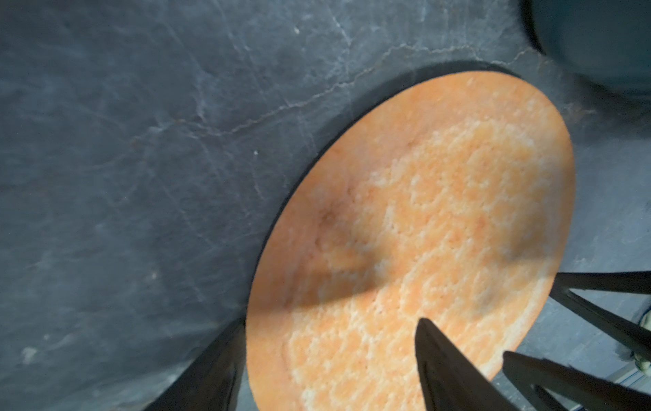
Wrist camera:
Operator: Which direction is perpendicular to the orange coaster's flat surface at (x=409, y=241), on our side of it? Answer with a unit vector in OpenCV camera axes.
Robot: (0.34, 0.27, -0.90)
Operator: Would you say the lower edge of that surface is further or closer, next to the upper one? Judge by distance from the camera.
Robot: further
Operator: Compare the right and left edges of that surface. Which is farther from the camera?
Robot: the right edge
